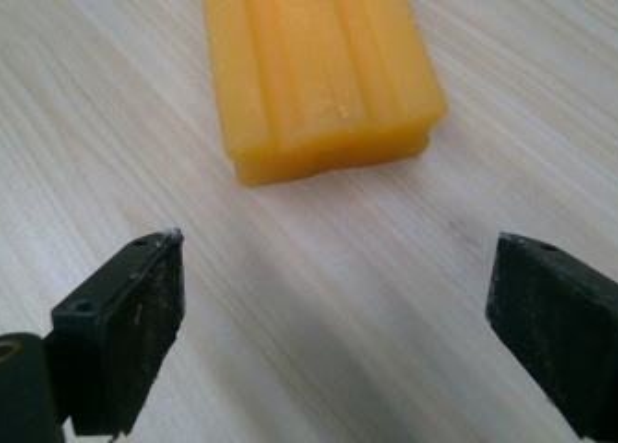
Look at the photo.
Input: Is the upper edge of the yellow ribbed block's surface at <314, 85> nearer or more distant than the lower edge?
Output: more distant
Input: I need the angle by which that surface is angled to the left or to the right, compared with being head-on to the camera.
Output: right by 1°
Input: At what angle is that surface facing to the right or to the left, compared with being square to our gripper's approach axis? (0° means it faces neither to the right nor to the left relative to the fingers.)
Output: left by 2°
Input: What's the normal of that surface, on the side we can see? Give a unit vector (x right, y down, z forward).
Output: (0.01, -0.28, -0.96)
